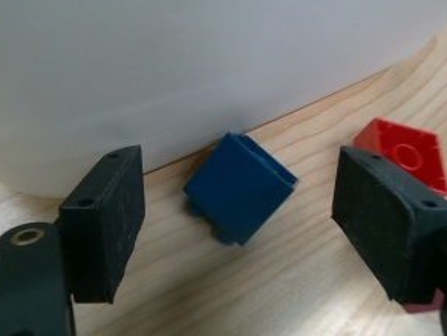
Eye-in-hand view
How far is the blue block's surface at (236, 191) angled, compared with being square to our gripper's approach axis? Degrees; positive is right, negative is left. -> -17
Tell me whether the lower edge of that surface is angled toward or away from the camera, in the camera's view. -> away
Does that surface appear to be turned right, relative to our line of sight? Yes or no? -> no
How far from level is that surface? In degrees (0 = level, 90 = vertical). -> 42°
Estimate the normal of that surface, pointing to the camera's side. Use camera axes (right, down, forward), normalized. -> [-0.24, 0.09, -0.97]
